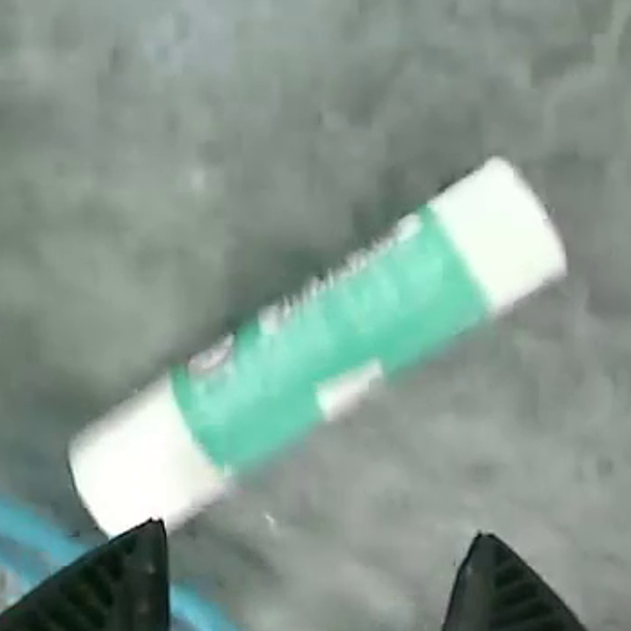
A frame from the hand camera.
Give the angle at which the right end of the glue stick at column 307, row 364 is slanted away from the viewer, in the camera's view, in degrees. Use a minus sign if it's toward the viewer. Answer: -6
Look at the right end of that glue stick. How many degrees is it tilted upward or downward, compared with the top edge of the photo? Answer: Up by 34 deg.
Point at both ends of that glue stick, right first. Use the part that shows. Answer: column 542, row 204 and column 89, row 511
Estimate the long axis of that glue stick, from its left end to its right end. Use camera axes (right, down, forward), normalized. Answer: [0.82, -0.56, -0.06]
